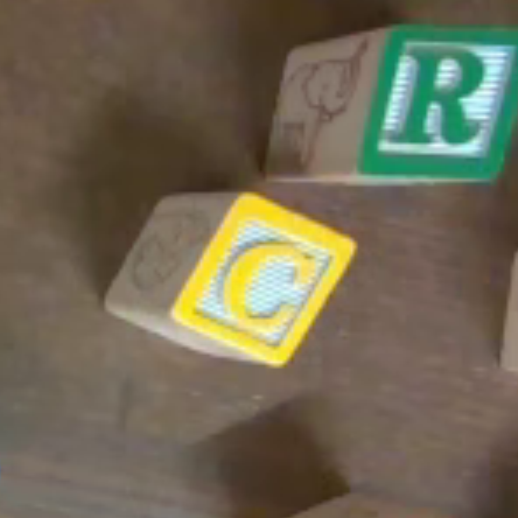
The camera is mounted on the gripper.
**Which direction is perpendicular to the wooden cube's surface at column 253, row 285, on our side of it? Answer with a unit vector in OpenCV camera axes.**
x=0.52, y=0.08, z=-0.85

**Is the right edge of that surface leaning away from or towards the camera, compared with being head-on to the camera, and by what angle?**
Away by 31°.

